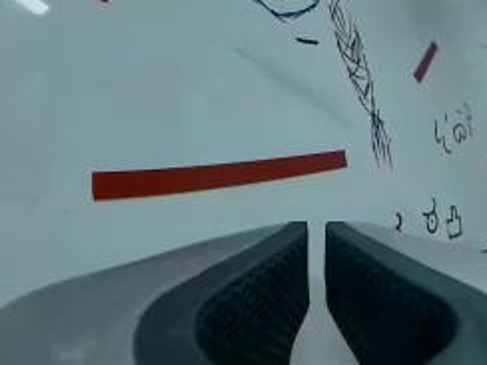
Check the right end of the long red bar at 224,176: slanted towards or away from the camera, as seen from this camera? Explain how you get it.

Ends: right 346,158; left 92,187
Axis, left to right (right, down, forward): x=0.89, y=-0.12, z=0.44
Result: Away.

